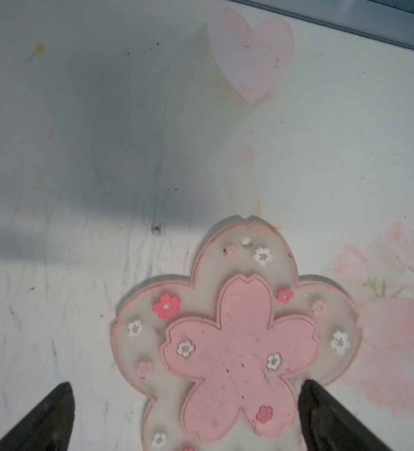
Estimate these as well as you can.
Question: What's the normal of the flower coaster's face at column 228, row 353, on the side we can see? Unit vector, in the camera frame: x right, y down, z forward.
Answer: x=0.22, y=0.02, z=-0.98

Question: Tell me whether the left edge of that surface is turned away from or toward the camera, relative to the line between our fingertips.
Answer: toward

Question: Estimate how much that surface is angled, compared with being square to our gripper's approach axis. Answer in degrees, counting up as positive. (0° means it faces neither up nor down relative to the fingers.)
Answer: 23

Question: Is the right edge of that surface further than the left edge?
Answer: yes

